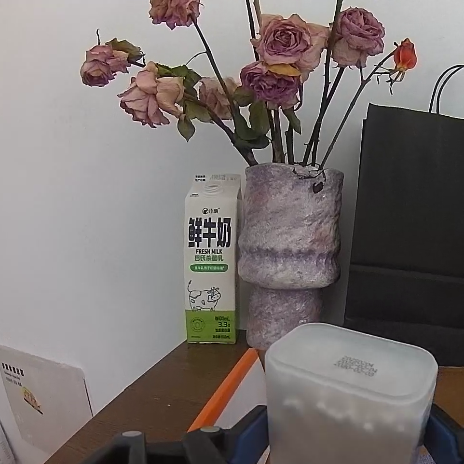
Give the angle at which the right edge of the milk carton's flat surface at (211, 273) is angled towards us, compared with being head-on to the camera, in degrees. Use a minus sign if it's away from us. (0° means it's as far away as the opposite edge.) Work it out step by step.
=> Normal (right, down, forward): (-0.13, 0.05, -0.99)
Result: 11
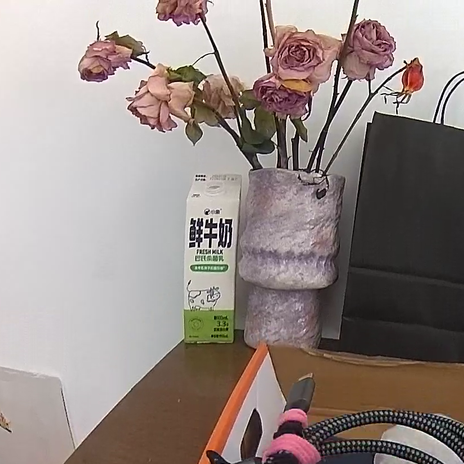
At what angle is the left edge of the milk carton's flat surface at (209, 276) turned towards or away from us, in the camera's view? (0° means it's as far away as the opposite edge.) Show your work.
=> Normal (right, down, forward): (-0.06, 0.09, -0.99)
Result: away from us by 6°
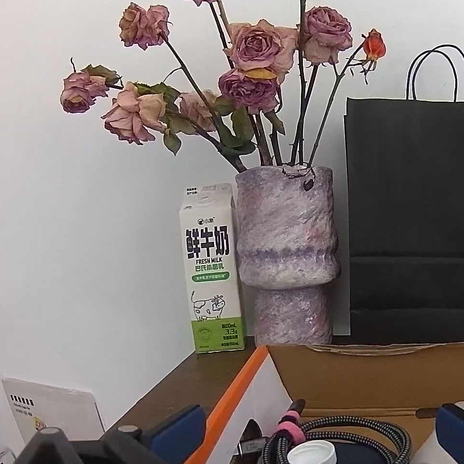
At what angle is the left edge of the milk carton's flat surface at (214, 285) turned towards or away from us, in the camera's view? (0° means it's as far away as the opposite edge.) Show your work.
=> Normal (right, down, forward): (-0.11, 0.02, -0.99)
Result: away from us by 9°
